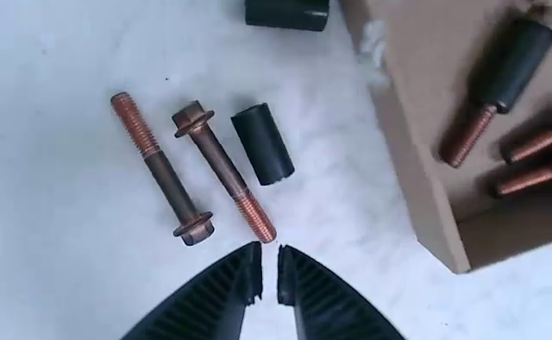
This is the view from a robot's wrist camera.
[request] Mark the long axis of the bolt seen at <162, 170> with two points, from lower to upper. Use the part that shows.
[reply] <203, 240> and <117, 94>
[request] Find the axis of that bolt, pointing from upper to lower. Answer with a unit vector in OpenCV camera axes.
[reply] (0.48, 0.87, 0.02)
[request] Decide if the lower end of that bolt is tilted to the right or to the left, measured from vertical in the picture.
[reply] right
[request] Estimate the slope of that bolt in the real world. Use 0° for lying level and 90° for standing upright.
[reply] 9°
